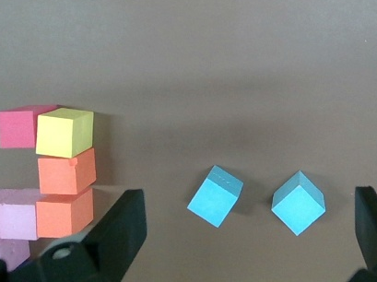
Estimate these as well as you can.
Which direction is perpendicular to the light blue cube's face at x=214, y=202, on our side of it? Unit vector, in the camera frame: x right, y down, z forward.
x=-0.31, y=0.24, z=-0.92
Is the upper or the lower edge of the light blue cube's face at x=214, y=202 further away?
Lower
